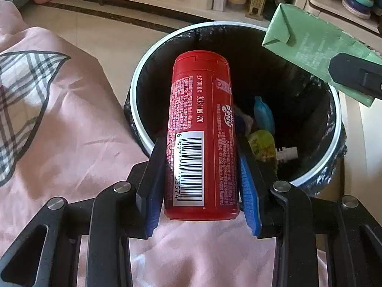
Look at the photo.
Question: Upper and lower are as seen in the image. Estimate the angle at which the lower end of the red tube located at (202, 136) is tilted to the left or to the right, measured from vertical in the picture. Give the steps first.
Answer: Ends: lower (200, 220); upper (204, 50)
Result: 1 degree left

